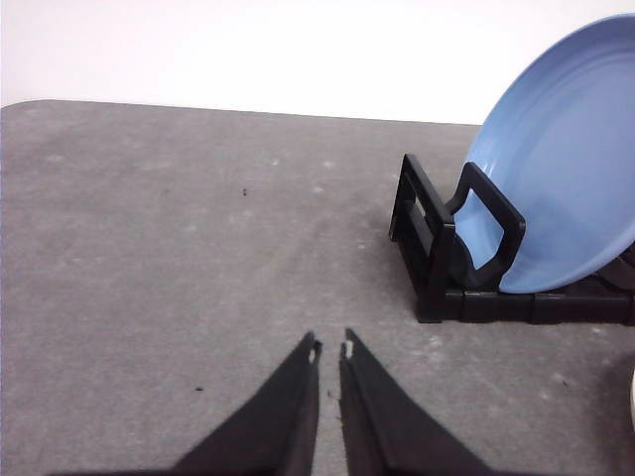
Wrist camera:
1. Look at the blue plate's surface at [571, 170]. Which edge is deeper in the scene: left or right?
the left edge
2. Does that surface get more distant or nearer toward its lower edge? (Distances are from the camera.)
nearer
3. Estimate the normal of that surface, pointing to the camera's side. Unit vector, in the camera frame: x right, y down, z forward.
[-0.92, -0.31, -0.24]
